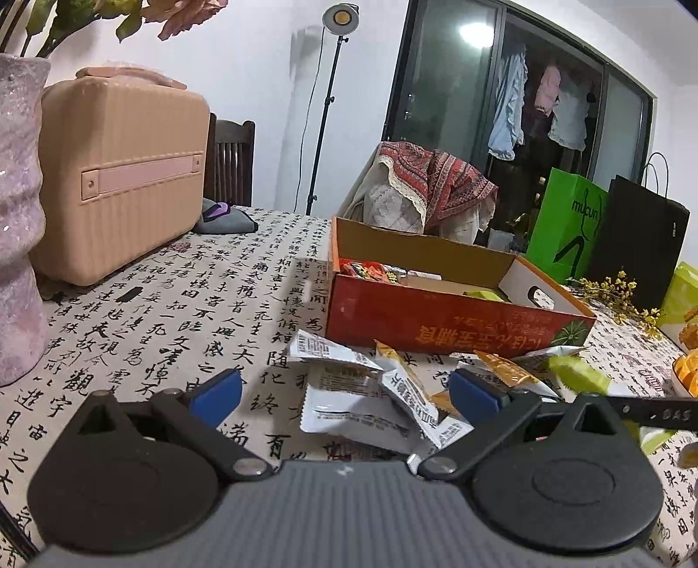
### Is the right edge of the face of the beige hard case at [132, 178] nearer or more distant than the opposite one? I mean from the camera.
more distant

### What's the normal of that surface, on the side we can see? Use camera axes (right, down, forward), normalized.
x=0.98, y=0.20, z=0.00

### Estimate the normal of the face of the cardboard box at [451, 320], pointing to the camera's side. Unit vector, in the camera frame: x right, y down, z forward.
x=0.03, y=0.47, z=-0.88

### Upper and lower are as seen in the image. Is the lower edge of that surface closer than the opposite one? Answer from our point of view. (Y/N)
N

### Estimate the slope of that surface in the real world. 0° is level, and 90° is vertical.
87°

